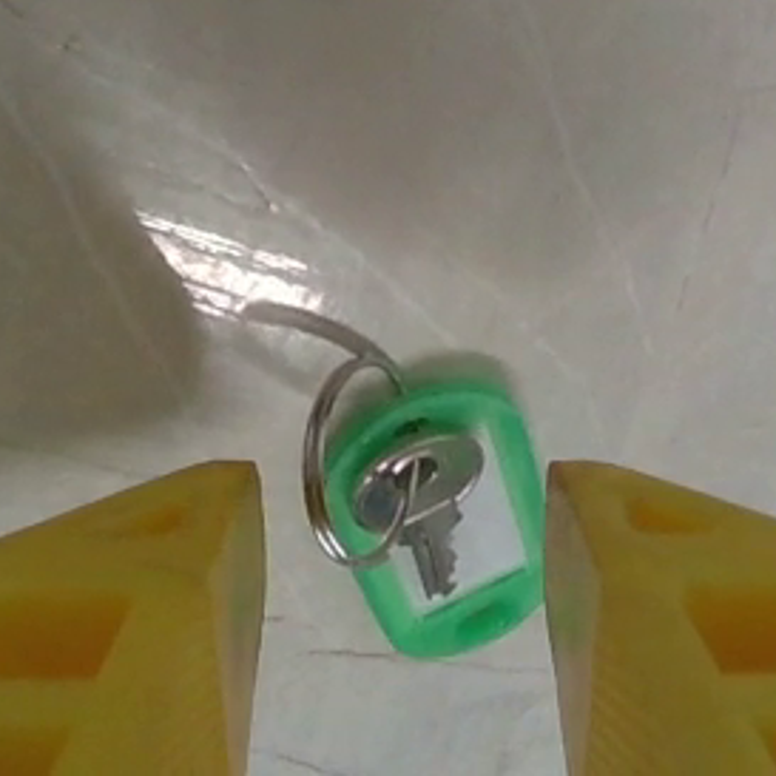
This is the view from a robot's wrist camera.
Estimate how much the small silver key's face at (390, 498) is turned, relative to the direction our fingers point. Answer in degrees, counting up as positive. -8
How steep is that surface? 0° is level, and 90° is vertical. 1 degree
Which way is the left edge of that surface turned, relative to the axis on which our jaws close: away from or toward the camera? toward
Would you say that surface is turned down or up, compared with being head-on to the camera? down
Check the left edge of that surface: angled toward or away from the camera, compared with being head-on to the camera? toward
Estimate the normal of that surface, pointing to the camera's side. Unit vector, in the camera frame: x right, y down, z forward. [0.37, 0.70, -0.61]
